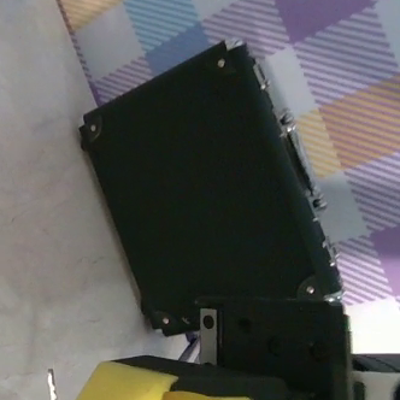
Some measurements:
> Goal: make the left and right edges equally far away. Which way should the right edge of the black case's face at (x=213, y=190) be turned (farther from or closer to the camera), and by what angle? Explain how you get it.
Normal (right, down, forward): (-0.27, 0.13, -0.96)
Result: turn it 14° farther from the camera
